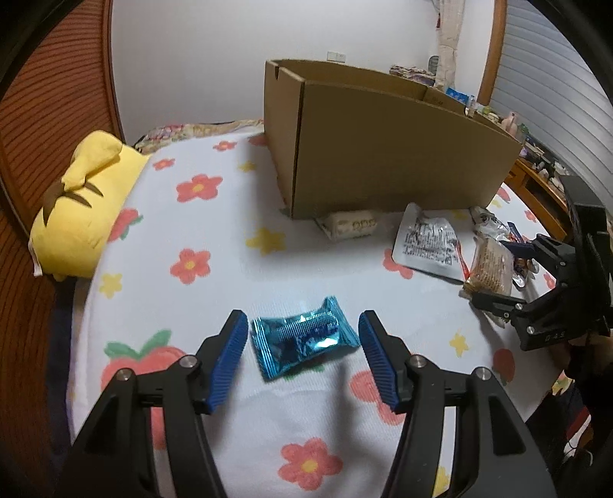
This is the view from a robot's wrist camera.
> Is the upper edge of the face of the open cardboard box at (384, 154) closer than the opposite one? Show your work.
Normal (right, down, forward): x=0.23, y=0.78, z=-0.59
Result: yes
